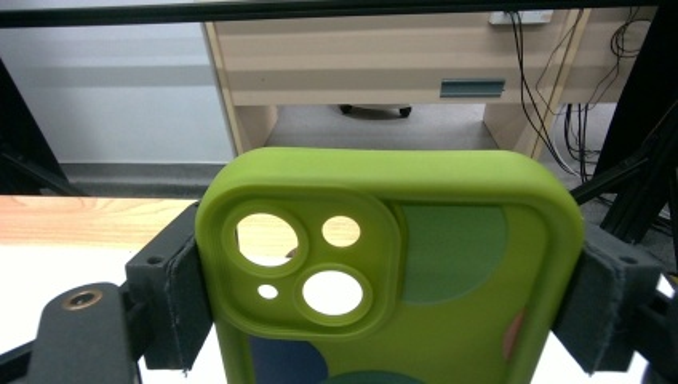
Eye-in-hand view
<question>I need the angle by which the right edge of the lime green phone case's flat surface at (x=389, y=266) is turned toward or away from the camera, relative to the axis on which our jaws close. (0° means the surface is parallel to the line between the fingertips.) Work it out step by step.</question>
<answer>Normal (right, down, forward): [-0.03, 0.40, -0.92]
Line between the fingertips: [1.00, 0.01, 0.01]
Result: Toward the camera by 2°</answer>
